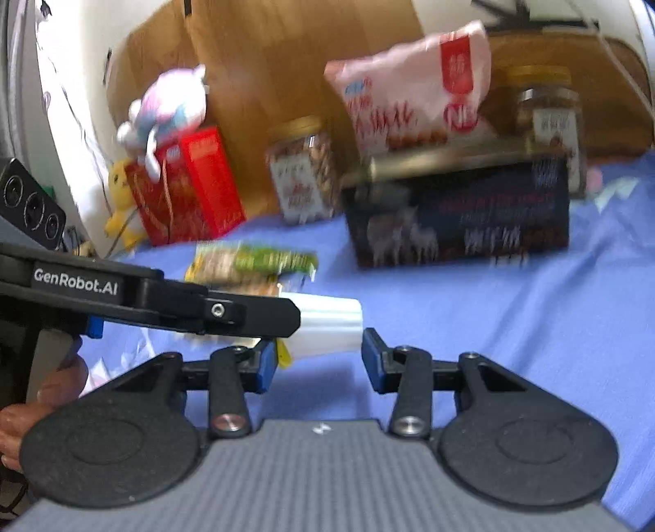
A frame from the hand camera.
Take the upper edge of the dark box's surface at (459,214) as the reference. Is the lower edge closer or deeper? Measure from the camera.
Deeper

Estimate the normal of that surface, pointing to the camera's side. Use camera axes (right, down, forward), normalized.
(-0.34, 0.48, -0.81)

